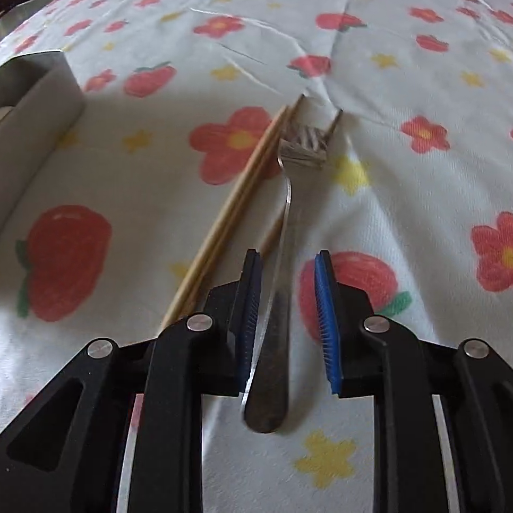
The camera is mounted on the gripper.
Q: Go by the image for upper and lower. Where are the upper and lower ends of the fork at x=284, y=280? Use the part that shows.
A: x=307, y=124 and x=260, y=432
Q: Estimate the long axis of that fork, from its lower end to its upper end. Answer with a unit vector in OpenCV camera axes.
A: [0.18, -0.90, 0.40]
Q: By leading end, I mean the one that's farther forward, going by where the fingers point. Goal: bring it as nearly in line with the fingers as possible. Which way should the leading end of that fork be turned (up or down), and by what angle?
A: Turn it down by 37°
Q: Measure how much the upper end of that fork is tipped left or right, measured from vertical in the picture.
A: Right by 9°
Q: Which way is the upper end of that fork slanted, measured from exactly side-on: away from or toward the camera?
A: Away from the camera
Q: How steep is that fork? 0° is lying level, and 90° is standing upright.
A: 1°
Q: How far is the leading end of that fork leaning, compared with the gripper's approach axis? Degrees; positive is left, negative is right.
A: -9
